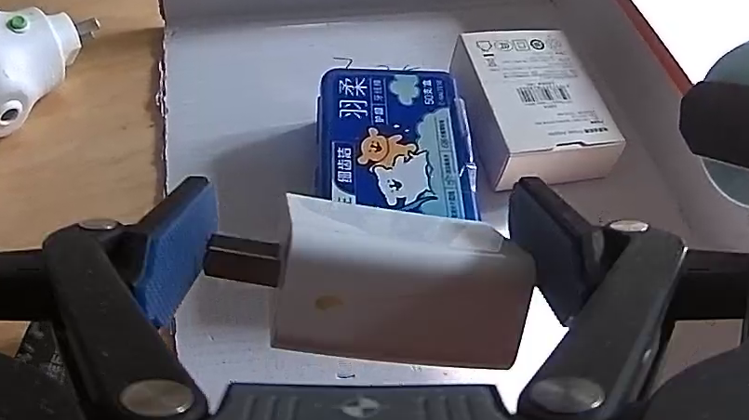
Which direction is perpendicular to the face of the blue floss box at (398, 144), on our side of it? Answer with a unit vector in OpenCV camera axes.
[0.08, -0.56, -0.83]
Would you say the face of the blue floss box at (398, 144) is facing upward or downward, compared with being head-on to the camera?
Upward
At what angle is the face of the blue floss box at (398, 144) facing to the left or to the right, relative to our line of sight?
To the right by 8 deg
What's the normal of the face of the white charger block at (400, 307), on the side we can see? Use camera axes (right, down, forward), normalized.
[0.01, 0.39, -0.92]
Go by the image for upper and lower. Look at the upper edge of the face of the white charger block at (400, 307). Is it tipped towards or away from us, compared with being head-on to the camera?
Towards us
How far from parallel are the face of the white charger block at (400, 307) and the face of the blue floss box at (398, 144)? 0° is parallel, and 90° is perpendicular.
57 deg
